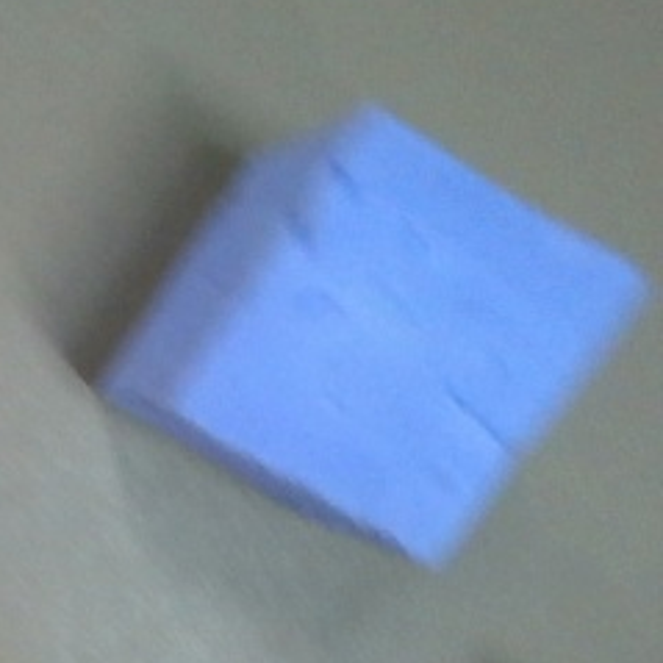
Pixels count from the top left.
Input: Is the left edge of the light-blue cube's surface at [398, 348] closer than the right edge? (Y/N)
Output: Y
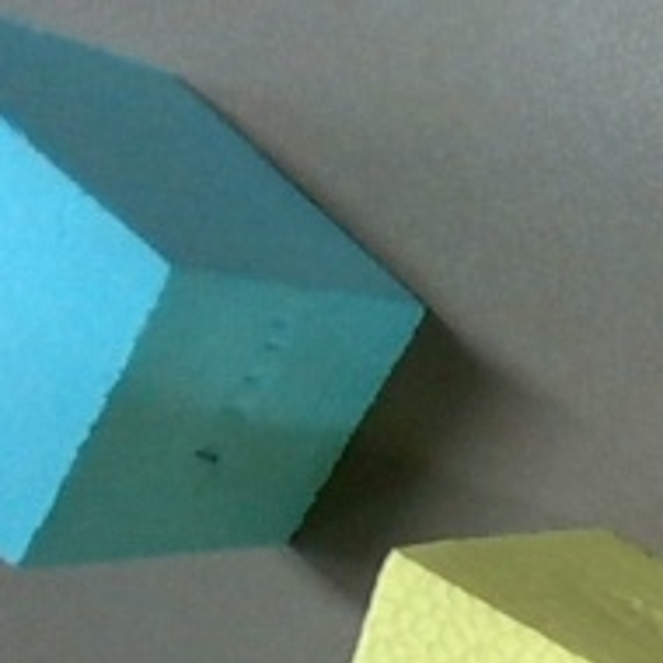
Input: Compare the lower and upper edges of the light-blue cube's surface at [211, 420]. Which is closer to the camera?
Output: Upper.
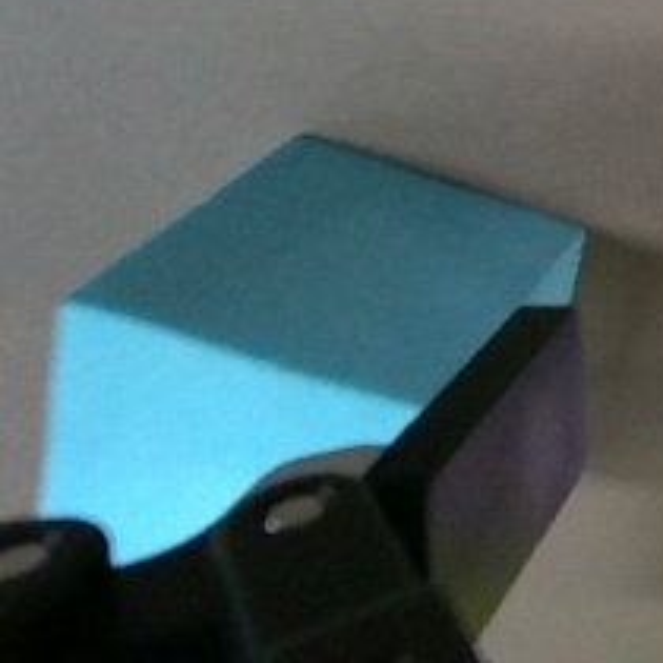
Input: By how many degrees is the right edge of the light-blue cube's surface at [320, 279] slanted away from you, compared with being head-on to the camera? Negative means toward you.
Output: 7
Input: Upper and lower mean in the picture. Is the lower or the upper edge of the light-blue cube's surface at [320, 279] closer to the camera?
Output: Lower.
